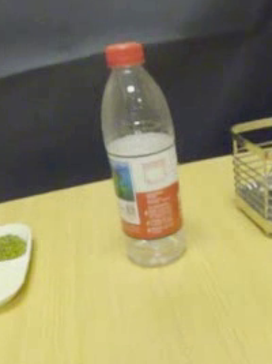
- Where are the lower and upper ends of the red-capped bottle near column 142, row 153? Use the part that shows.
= column 159, row 265 and column 121, row 43
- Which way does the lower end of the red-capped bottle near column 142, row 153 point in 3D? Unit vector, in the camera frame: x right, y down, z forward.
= [0.14, 0.96, 0.25]
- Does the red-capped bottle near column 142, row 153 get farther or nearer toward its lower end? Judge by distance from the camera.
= farther
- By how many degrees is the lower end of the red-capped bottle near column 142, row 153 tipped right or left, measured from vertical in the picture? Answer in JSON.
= {"direction": "right", "degrees": 10}
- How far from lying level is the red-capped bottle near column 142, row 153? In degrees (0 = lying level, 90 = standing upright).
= 81 degrees
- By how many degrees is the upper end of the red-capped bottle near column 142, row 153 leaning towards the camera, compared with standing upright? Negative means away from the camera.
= -9
